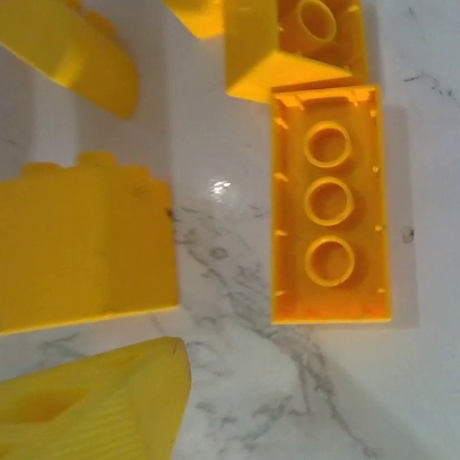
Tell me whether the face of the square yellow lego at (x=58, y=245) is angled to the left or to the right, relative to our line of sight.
To the left

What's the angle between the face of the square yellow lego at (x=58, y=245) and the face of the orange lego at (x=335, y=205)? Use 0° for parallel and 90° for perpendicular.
5 degrees

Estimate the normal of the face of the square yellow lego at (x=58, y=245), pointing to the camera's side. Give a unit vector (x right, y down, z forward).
x=-0.40, y=-0.12, z=-0.91

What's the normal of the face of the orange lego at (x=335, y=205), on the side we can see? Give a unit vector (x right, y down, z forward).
x=-0.47, y=-0.13, z=-0.87

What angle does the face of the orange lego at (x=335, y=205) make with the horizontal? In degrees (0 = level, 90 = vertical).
5 degrees

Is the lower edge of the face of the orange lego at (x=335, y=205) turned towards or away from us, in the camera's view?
Towards us

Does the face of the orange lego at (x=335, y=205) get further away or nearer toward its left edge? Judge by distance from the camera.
Further away

